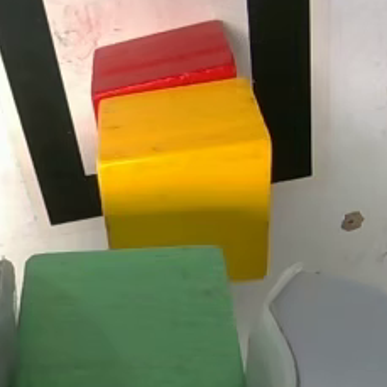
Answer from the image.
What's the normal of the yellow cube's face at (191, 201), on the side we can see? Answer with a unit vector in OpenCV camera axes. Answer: x=0.06, y=0.43, z=-0.90
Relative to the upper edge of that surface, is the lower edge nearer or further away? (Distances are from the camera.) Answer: Further away
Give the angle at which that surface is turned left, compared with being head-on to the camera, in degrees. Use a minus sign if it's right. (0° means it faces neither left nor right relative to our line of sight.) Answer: -4
